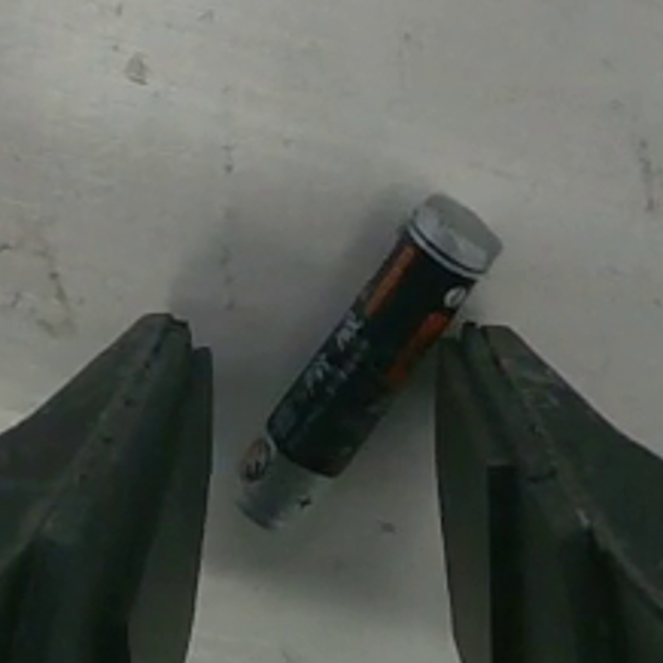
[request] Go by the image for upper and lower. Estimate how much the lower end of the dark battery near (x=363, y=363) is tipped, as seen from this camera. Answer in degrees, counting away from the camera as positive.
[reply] 27
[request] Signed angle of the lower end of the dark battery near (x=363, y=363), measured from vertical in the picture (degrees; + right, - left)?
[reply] -36
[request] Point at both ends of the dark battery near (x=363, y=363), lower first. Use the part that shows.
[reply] (x=252, y=518) and (x=472, y=213)
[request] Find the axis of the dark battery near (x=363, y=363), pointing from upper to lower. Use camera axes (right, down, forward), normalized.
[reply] (-0.52, 0.73, 0.44)
